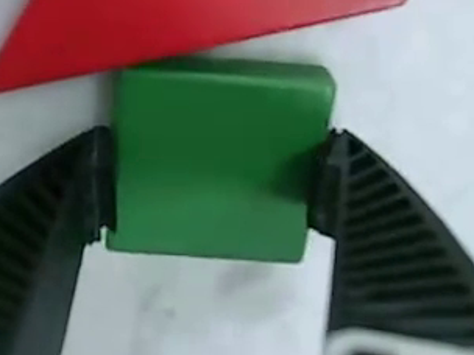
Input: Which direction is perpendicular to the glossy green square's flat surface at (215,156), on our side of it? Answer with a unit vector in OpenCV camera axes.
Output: [0.06, 0.53, -0.85]
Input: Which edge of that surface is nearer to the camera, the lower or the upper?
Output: The upper edge.
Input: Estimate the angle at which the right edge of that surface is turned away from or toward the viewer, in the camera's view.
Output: 2 degrees away from the viewer.
